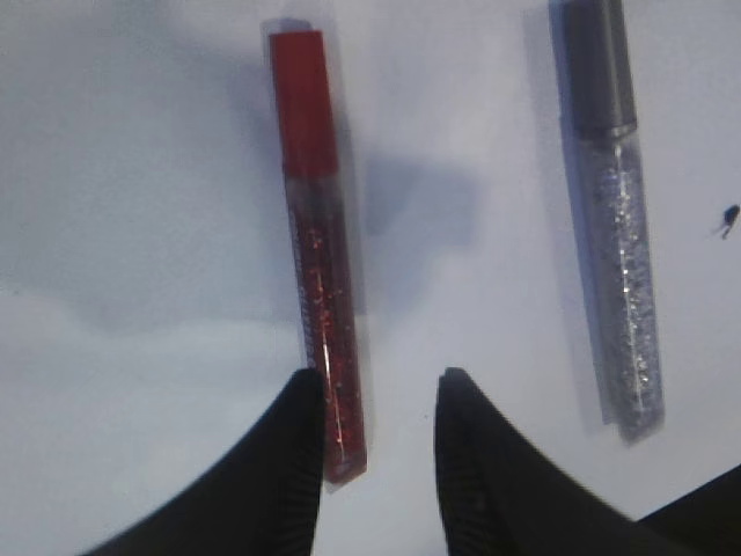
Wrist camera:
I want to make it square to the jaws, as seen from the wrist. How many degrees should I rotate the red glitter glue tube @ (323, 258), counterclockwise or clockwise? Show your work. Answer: Ends: upper (294, 31); lower (352, 481)
Axis, lower to upper (right, down, forward): (-0.09, -0.92, -0.38)
Fingers: (0.01, -0.39, 0.92)
Result: Turn it 6° clockwise.
